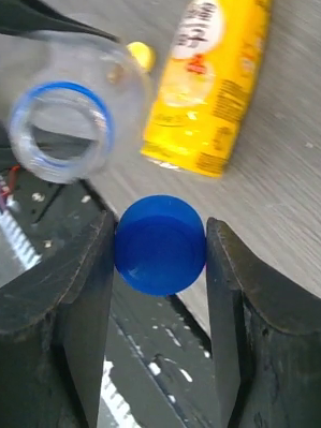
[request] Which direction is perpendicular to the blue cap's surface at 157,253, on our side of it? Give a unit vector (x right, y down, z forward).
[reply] [-0.01, 0.29, -0.96]
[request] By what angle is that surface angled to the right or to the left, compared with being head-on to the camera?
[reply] left by 1 degree
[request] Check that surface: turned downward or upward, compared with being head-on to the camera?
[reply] down
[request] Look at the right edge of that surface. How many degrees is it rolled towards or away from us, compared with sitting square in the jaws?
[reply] away by 1 degree
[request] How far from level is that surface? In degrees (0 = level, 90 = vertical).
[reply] 39 degrees
